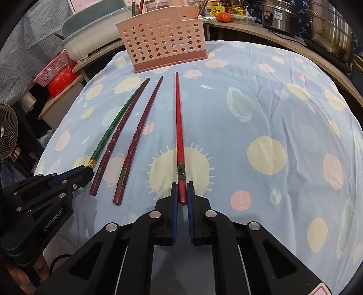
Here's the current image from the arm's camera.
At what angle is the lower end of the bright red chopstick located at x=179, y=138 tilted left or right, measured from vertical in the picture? 3 degrees right.
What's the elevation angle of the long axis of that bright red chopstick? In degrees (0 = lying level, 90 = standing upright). 1 degree.
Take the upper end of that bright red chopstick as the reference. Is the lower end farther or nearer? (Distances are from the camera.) Nearer.
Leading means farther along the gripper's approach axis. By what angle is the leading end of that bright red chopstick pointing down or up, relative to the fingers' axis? 42 degrees up.
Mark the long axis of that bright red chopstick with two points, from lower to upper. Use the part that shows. x=182, y=205 and x=176, y=71
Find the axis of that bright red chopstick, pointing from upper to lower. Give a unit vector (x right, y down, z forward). x=0.04, y=0.82, z=-0.57
